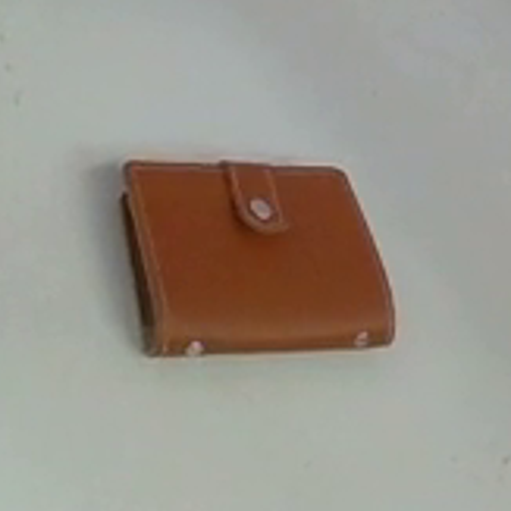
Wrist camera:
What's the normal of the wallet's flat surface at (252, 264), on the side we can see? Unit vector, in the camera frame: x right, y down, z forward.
x=0.42, y=-0.48, z=-0.77
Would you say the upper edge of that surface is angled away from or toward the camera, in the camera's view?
away
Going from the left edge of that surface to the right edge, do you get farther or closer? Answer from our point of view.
farther
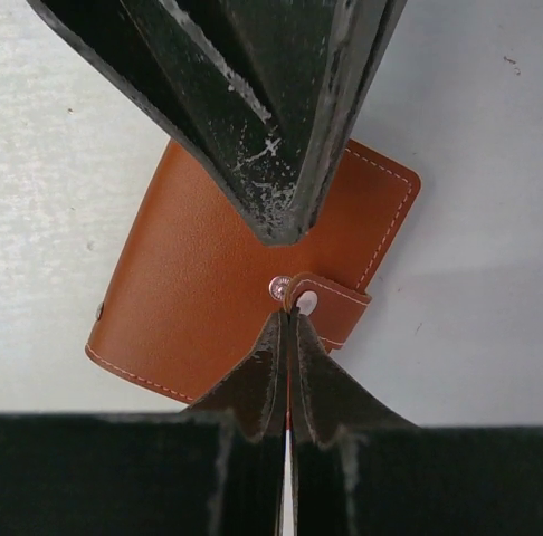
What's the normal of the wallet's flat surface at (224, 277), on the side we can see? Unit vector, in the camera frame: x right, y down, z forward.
x=0.05, y=0.25, z=-0.97
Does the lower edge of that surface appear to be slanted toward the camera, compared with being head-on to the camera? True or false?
false
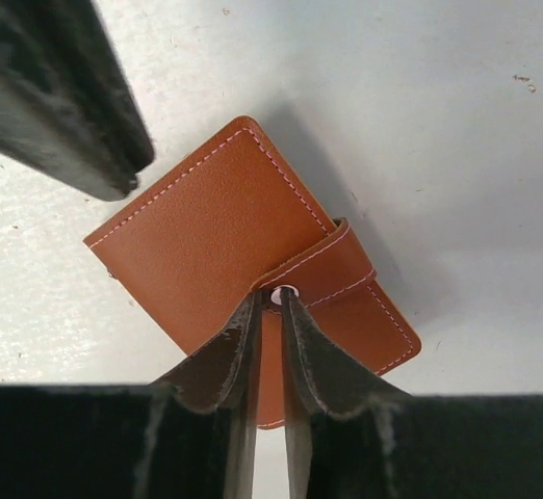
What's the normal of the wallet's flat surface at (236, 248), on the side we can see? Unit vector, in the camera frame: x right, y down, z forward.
x=-0.11, y=0.43, z=-0.90
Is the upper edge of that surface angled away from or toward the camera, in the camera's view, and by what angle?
26 degrees toward
